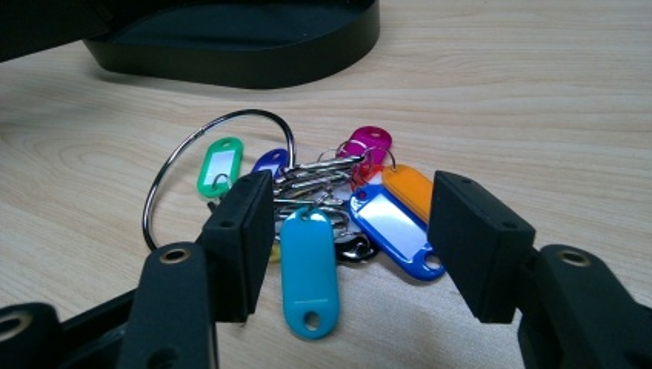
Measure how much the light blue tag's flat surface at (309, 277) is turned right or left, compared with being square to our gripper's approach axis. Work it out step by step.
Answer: Normal (right, down, forward): [-0.20, -0.26, -0.94]
Fingers: [-0.01, -0.31, 0.95]
Result: 14° left
